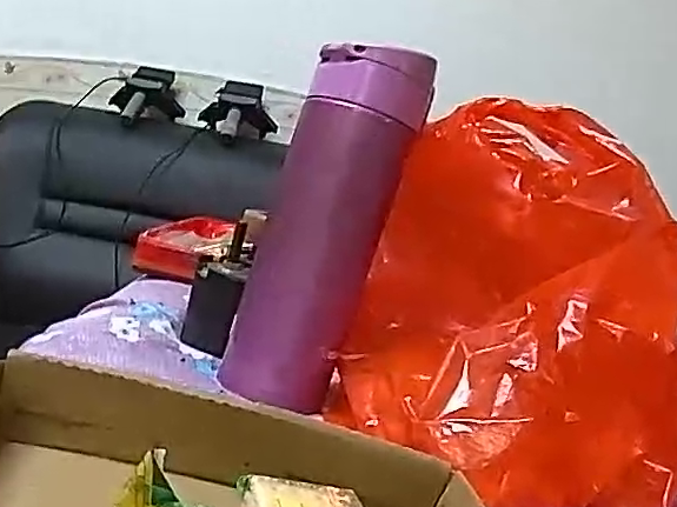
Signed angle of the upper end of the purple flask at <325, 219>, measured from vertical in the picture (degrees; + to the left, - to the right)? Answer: -18
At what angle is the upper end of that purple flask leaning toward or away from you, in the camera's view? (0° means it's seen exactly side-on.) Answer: Away from me by 2°
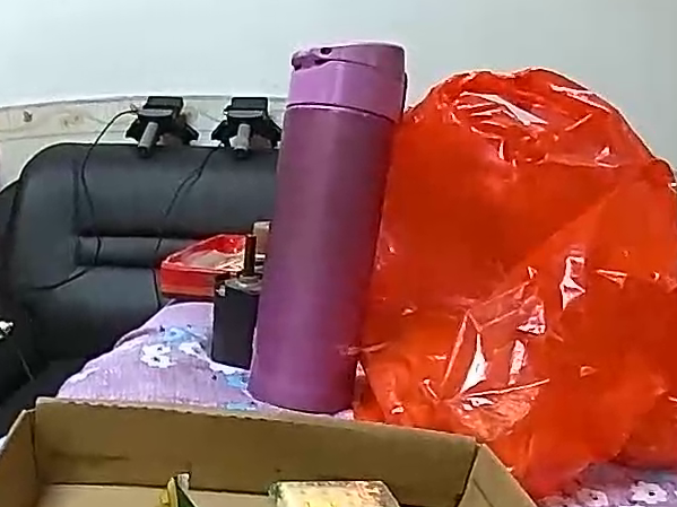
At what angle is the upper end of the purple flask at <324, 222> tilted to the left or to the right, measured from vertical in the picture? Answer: To the right by 7°
